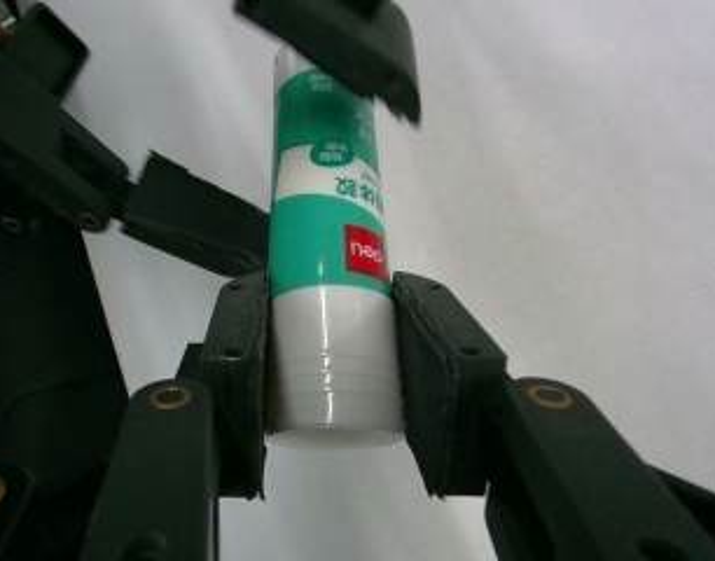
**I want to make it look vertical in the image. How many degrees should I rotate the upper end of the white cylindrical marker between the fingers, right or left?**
Turn it right by 2 degrees.

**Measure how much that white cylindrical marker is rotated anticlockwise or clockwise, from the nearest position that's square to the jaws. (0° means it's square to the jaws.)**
0 degrees.

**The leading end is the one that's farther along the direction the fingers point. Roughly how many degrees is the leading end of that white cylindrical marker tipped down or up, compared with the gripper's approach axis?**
Up by 46 degrees.

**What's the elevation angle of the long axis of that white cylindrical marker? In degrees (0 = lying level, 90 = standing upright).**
13 degrees.

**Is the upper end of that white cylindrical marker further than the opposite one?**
Yep.

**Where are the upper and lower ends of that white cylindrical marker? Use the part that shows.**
(318, 45) and (335, 447)

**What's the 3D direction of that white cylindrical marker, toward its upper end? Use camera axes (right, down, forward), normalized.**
(-0.06, -0.90, 0.44)

